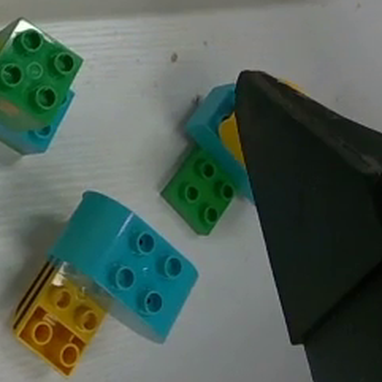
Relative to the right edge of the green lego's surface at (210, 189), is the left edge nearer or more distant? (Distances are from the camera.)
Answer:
nearer
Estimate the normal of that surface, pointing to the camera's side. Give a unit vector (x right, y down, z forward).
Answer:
[0.54, -0.02, -0.84]
